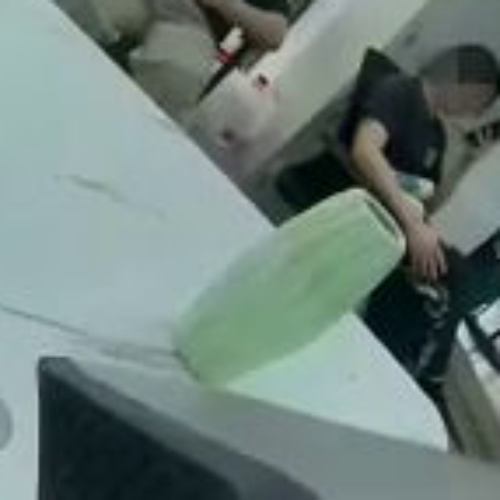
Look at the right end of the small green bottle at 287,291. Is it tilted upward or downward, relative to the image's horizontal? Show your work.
Ends: right 387,214; left 184,361
Result: Upward.
